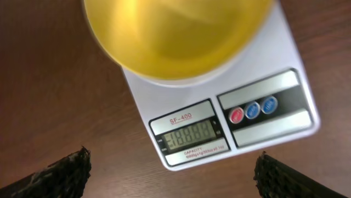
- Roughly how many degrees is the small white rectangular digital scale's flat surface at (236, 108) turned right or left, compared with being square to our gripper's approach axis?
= Left by 13 deg
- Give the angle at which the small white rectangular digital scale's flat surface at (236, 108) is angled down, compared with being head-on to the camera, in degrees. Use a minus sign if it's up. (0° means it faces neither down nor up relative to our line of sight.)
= 15
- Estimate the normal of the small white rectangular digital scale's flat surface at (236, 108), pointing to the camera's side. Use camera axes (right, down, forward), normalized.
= [-0.22, 0.20, -0.95]
